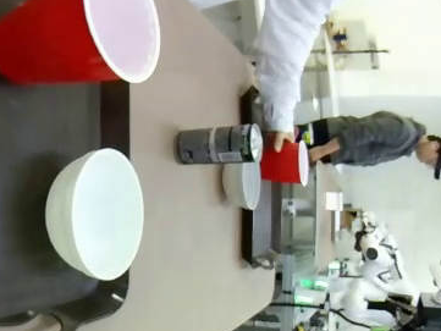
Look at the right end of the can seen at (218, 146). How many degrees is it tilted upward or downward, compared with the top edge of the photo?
up by 5 degrees
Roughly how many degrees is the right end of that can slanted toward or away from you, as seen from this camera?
toward by 21 degrees
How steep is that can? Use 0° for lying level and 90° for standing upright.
87 degrees
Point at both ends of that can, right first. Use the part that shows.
(262, 142) and (175, 150)
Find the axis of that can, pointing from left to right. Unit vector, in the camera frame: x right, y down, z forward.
x=0.93, y=-0.07, z=-0.36
